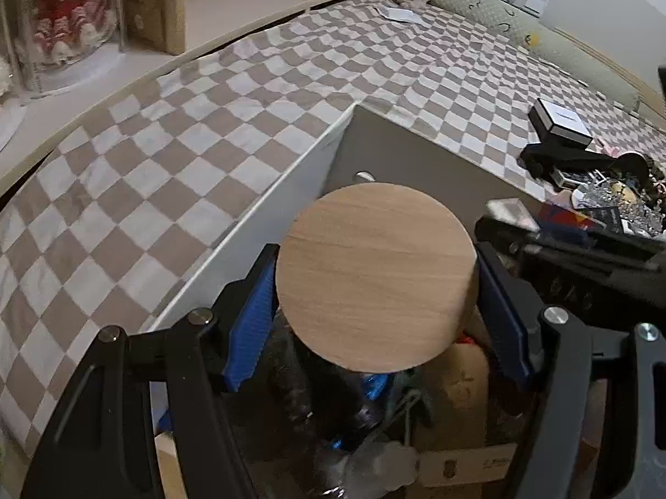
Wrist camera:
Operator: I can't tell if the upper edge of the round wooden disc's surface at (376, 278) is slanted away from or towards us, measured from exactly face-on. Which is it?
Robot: away
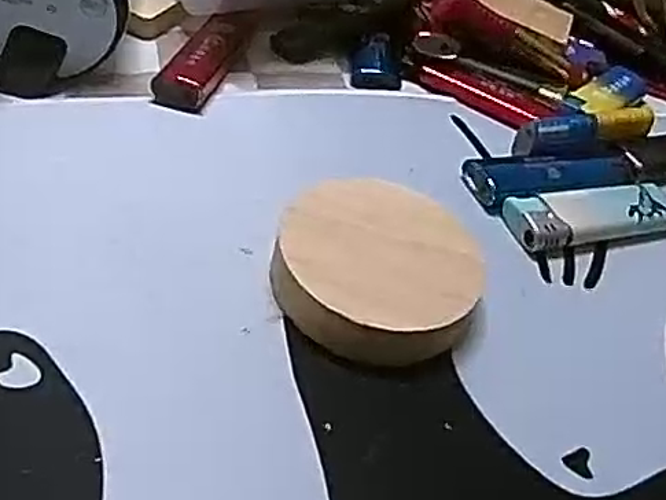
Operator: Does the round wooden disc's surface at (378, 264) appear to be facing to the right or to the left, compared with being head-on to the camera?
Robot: right
